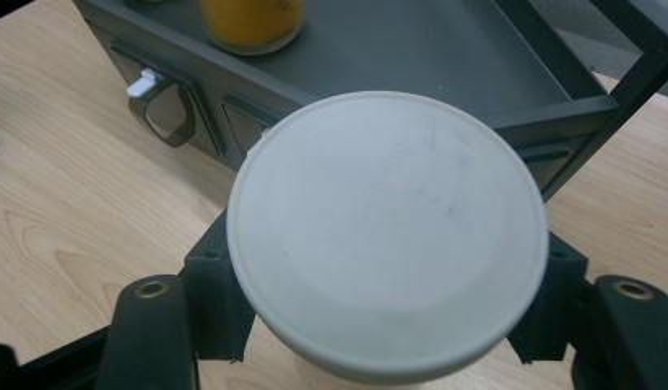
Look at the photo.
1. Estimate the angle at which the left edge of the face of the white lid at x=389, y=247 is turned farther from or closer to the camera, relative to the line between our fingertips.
Farther by 2 degrees.
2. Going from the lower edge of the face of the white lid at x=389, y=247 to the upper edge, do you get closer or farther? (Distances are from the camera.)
Farther.
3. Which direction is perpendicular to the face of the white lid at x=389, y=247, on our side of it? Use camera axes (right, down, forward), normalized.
[-0.03, -0.53, -0.85]
